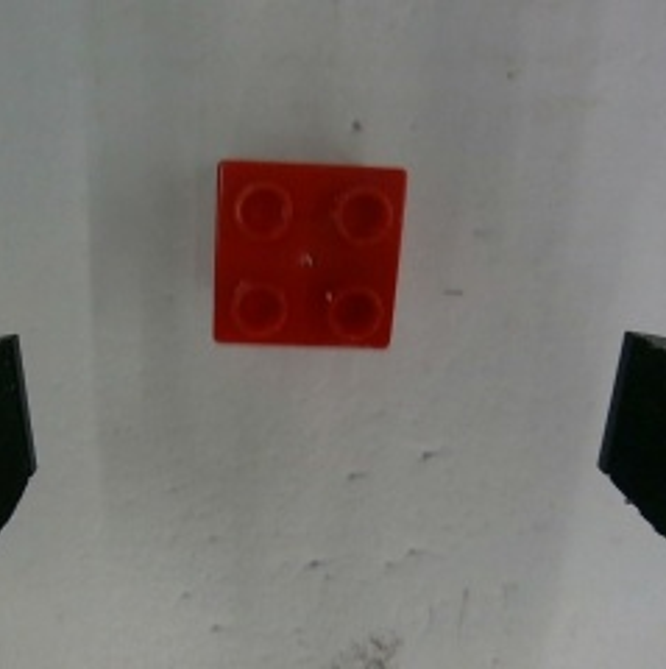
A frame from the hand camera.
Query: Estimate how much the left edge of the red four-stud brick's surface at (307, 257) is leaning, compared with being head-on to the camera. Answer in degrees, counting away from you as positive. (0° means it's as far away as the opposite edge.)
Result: -7
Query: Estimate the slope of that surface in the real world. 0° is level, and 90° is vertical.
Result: 1°
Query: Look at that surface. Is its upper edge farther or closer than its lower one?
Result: closer
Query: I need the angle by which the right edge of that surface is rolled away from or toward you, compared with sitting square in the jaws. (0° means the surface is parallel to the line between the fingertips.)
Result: away by 1°
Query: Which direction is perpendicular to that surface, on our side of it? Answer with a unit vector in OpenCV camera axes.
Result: [0.15, 0.27, -0.95]
